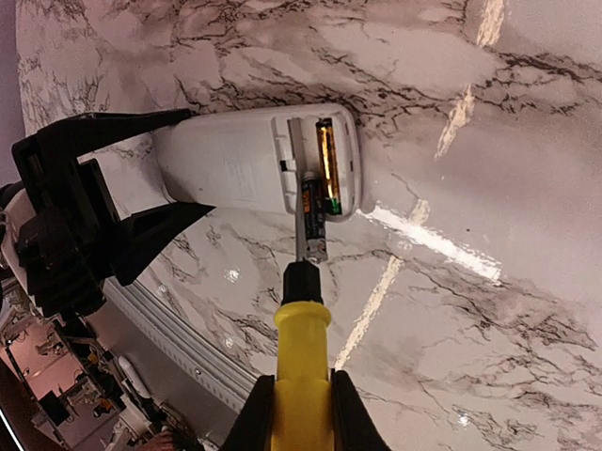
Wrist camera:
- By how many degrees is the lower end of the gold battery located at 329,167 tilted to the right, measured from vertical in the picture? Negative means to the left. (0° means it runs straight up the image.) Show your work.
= Ends: lower 334,215; upper 323,119
Result: 7
